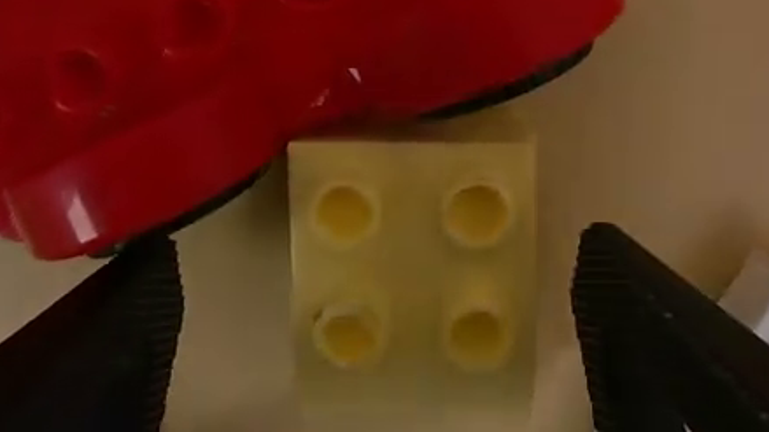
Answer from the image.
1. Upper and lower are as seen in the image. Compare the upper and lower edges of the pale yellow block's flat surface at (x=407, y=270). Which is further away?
The lower edge
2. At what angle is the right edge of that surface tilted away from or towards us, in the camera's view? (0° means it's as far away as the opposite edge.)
Towards us by 1 degree
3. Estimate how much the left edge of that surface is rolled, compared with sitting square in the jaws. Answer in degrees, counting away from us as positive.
3
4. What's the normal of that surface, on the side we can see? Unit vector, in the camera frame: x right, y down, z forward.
[-0.04, 0.32, -0.95]
